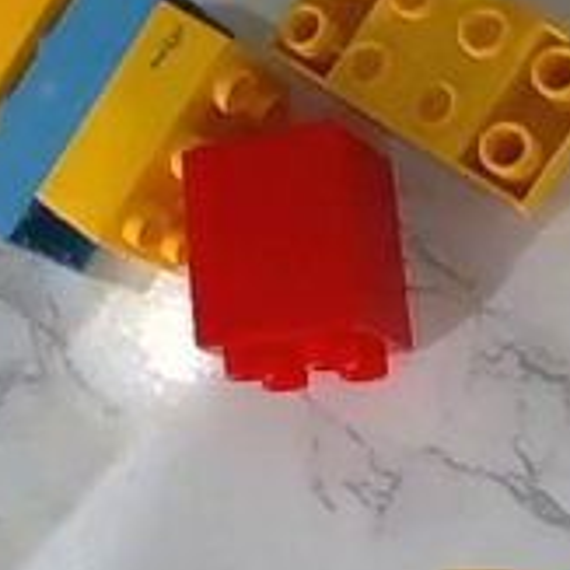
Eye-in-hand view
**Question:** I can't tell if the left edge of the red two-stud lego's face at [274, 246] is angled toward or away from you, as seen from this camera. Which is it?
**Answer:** away from me

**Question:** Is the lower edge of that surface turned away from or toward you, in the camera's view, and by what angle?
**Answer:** toward me by 13°

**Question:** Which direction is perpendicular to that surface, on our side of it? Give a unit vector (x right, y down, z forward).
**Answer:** [-0.38, -0.18, -0.91]

